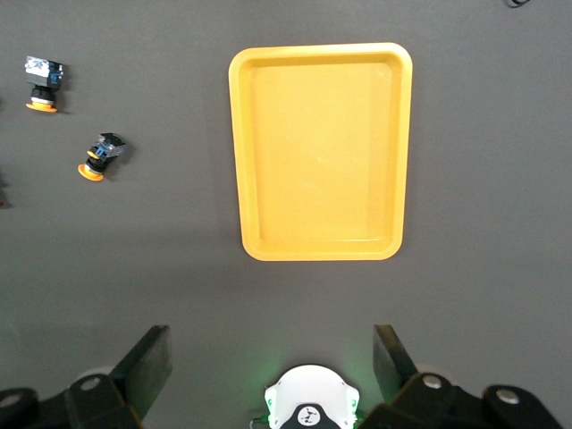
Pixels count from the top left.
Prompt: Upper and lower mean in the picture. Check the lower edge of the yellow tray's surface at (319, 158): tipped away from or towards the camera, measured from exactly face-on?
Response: Away from the camera.

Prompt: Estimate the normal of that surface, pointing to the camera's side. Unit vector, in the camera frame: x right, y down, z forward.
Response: x=-0.07, y=0.30, z=-0.95

